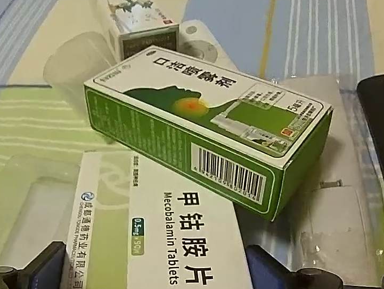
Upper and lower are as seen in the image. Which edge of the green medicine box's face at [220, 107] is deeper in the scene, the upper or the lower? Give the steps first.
Normal (right, down, forward): (-0.05, -0.74, -0.67)
Result: the upper edge
